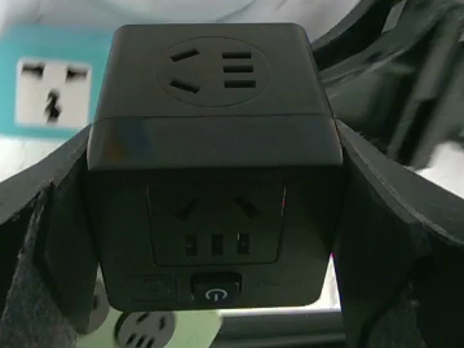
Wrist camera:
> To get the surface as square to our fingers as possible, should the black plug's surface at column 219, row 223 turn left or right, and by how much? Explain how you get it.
Normal (right, down, forward): x=0.09, y=0.72, z=-0.69
Fingers: x=-0.01, y=-0.88, z=0.47
Result: turn it 4 degrees left
